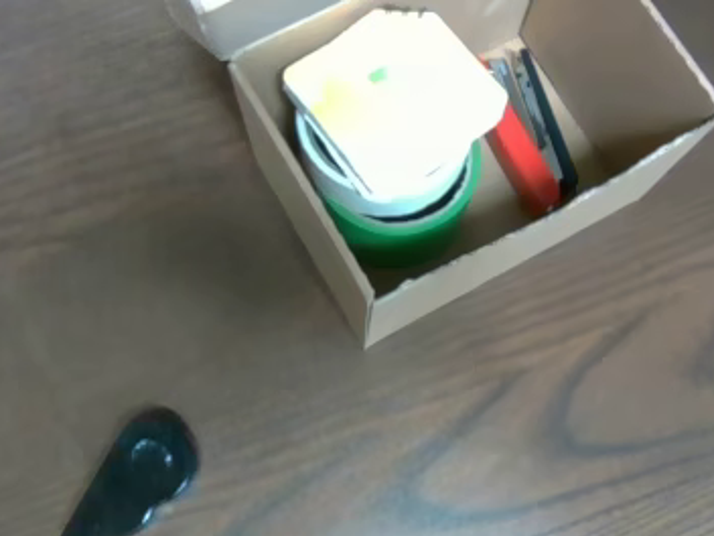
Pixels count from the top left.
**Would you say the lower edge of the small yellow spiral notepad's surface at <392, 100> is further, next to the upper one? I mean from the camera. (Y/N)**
N

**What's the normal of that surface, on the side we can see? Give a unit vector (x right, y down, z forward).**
(-0.06, -0.38, -0.92)

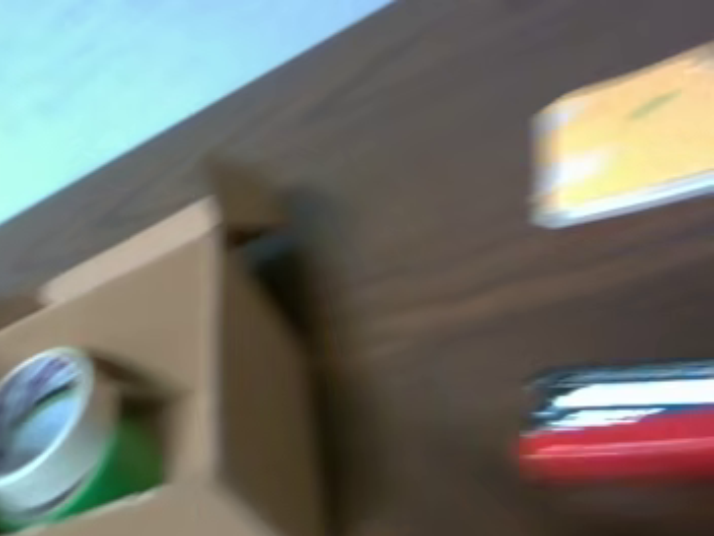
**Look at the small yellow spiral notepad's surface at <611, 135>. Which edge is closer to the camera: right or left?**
right

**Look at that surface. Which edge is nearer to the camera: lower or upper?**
lower

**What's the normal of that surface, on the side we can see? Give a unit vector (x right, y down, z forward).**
(-0.40, -0.61, -0.68)

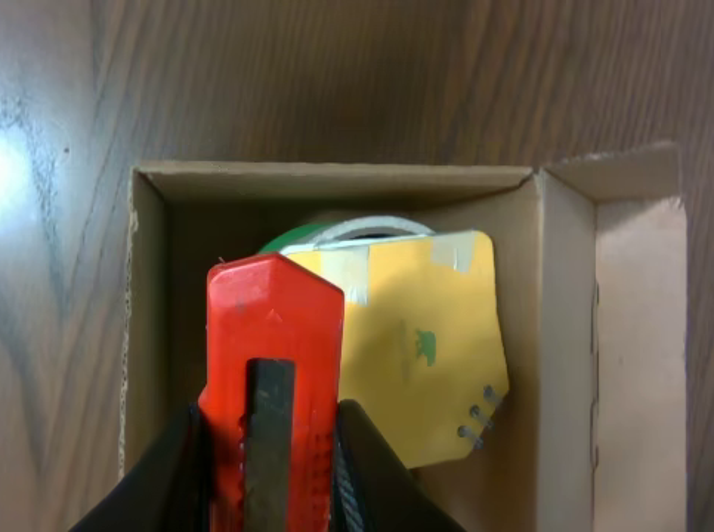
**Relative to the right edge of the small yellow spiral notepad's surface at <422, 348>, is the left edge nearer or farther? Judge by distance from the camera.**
nearer

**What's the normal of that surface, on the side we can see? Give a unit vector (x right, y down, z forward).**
(0.41, 0.00, -0.91)

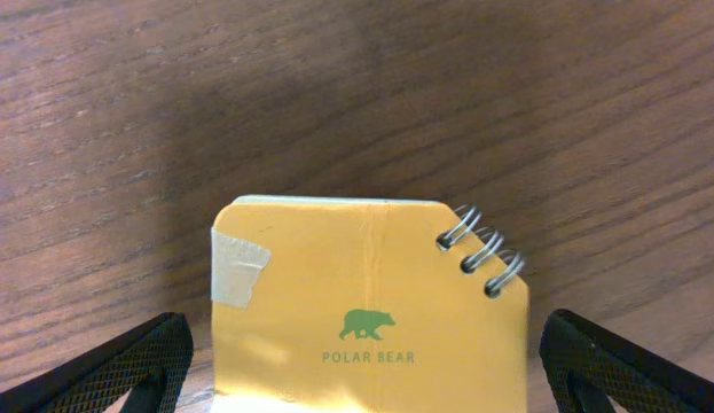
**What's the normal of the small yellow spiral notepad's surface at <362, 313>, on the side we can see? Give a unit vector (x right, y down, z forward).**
(-0.02, -0.04, -1.00)

